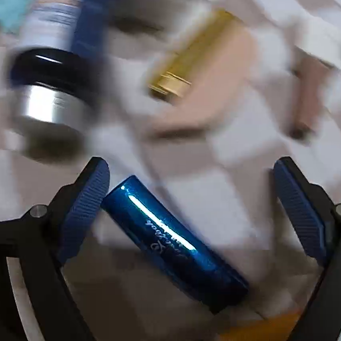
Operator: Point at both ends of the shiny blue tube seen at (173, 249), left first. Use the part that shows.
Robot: (116, 186) and (236, 305)
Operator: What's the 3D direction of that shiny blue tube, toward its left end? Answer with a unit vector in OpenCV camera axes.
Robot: [-0.66, -0.74, 0.12]
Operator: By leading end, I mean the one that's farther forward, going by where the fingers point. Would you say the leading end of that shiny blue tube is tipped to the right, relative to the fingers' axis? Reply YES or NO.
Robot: NO
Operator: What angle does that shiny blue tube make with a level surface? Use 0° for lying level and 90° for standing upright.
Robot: 1°
